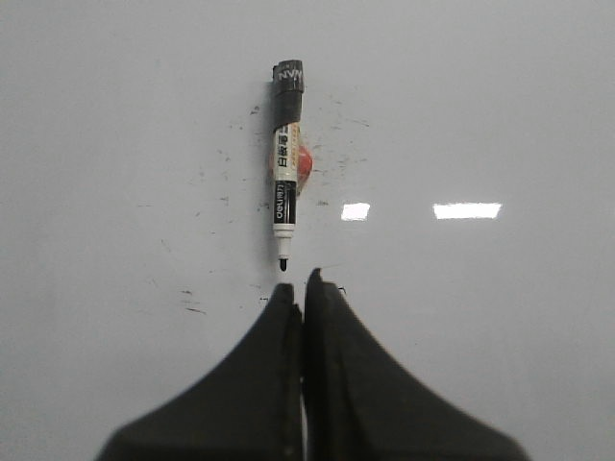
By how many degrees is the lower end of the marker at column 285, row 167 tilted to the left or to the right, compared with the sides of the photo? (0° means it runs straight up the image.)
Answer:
2 degrees left.
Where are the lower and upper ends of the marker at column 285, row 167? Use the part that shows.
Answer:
column 282, row 270 and column 288, row 59
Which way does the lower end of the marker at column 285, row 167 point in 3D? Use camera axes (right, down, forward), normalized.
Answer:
[-0.03, 1.00, 0.00]
